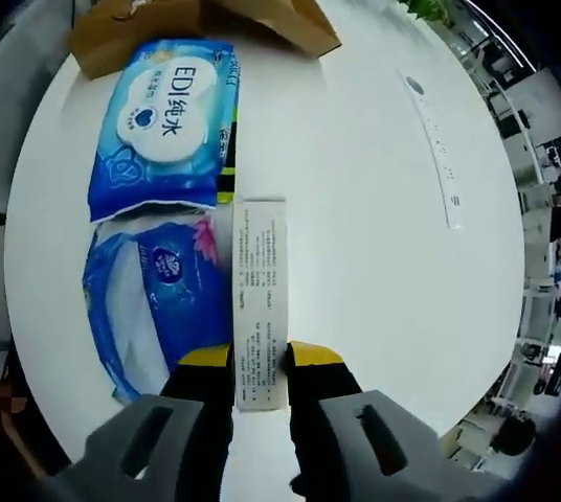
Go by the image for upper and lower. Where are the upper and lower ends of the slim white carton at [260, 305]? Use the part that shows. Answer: [262, 196] and [258, 412]
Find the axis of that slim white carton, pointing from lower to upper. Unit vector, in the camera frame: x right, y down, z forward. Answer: x=0.01, y=-0.99, z=0.11
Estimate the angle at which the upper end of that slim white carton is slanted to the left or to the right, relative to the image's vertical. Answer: right by 1 degree
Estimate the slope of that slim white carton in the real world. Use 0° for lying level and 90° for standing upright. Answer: 3 degrees
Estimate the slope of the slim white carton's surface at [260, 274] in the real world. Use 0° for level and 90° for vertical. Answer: 7 degrees
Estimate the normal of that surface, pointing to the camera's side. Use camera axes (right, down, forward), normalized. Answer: x=0.13, y=-0.09, z=-0.99
